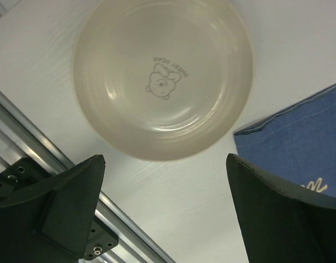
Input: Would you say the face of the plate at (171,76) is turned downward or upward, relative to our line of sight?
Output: downward
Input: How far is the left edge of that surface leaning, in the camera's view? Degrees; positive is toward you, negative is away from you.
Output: 7
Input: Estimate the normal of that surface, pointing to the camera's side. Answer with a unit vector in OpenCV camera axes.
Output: x=0.11, y=0.40, z=-0.91
